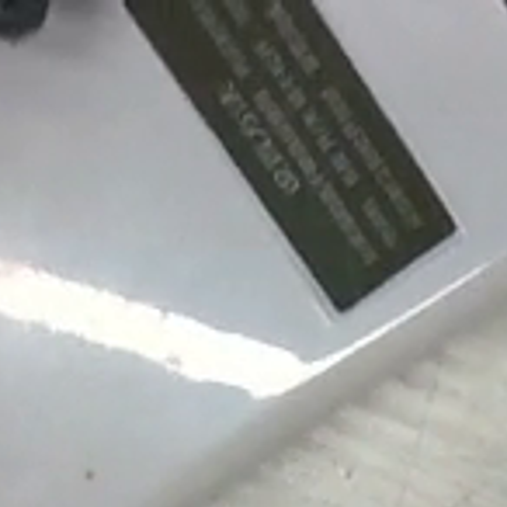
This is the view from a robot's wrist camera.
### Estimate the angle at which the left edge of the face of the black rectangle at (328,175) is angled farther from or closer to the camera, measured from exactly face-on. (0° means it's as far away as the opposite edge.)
Farther by 19 deg

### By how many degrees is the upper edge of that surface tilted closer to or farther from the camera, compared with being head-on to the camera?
Closer by 5 deg

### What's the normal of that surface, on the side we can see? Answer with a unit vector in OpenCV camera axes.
[-0.37, 0.14, -0.92]

